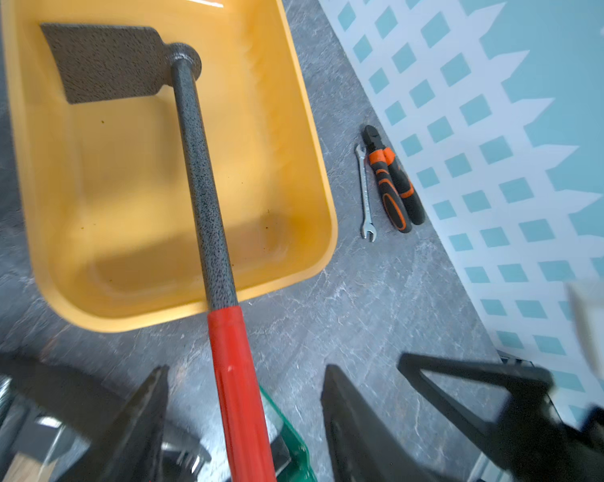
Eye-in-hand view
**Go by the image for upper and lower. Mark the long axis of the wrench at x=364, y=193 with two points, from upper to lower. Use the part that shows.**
x=359, y=142 and x=369, y=241

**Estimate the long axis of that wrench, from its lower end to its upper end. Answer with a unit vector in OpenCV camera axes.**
[-0.05, -0.98, 0.19]

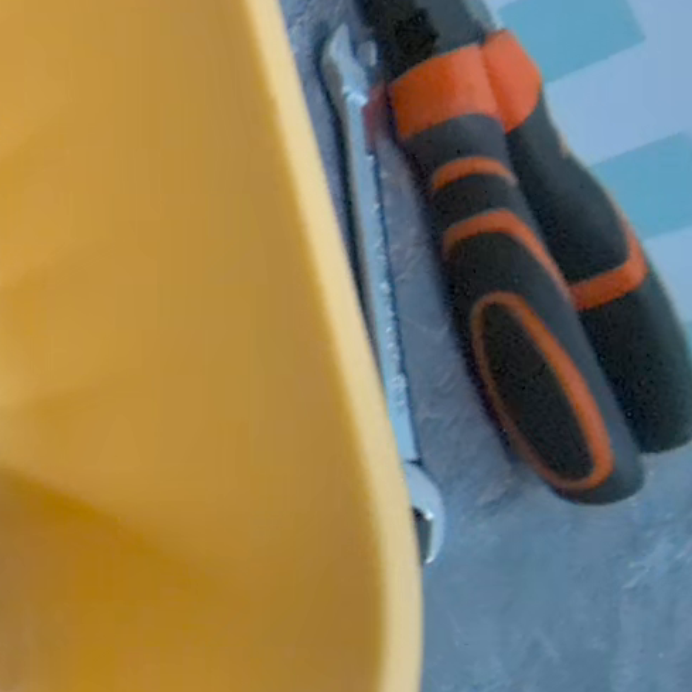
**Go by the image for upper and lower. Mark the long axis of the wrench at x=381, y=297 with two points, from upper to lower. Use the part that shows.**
x=333, y=26 and x=428, y=563

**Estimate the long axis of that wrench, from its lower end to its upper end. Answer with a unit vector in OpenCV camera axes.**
[-0.18, -0.97, 0.17]

